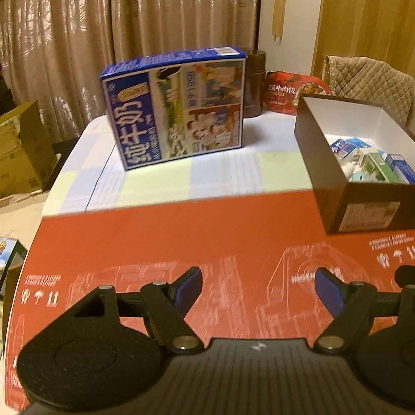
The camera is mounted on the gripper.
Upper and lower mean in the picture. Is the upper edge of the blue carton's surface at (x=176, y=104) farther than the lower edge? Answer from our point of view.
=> No.
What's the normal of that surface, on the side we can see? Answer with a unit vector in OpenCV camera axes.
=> (0.22, 0.70, -0.67)
